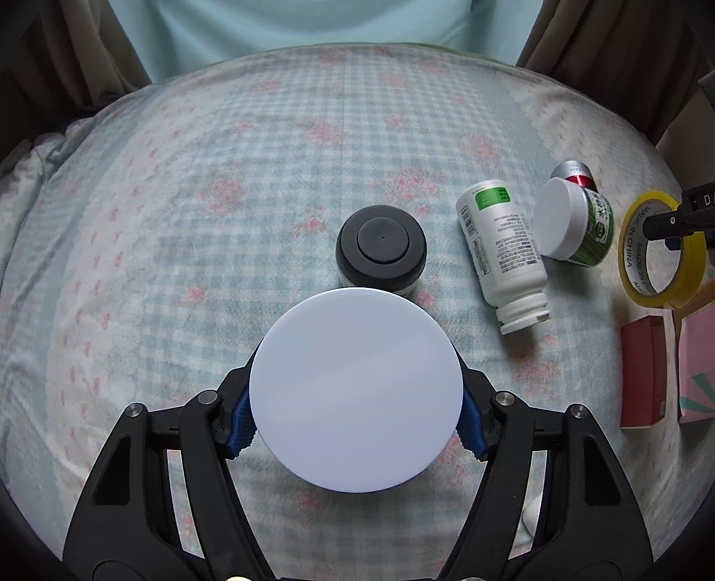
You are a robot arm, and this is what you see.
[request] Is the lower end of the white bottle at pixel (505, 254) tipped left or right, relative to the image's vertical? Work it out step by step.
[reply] Ends: lower (525, 328); upper (477, 183)
Result: right
